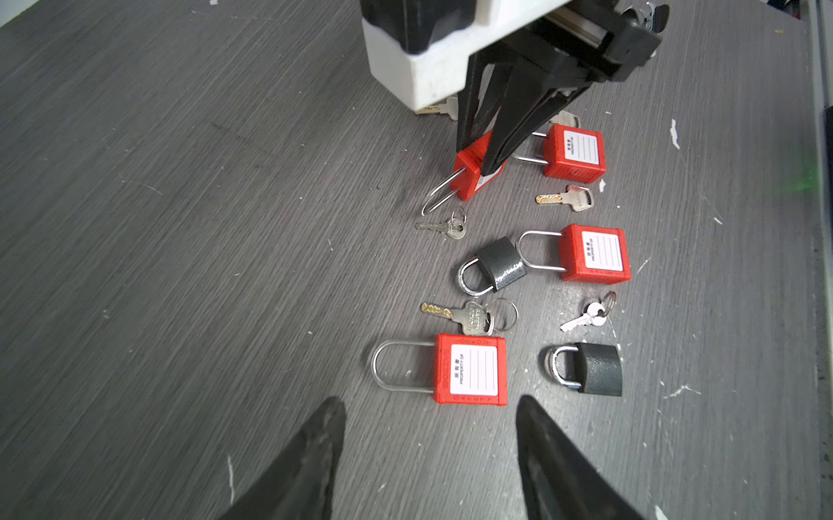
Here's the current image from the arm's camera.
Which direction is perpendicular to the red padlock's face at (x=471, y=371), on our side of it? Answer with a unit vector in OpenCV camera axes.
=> x=0.11, y=-0.28, z=-0.96
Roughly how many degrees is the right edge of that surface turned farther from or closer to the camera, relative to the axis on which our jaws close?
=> Farther by 8 degrees
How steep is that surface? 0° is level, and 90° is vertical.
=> 1 degree
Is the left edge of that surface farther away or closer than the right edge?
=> Closer
